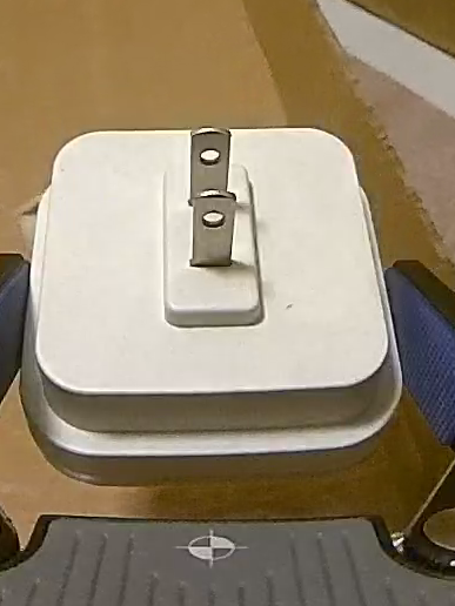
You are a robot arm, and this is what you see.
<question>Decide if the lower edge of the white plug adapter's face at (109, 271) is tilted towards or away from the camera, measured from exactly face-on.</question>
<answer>towards the camera</answer>
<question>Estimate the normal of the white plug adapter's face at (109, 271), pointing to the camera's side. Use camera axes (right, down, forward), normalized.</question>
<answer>x=0.02, y=-0.52, z=-0.85</answer>
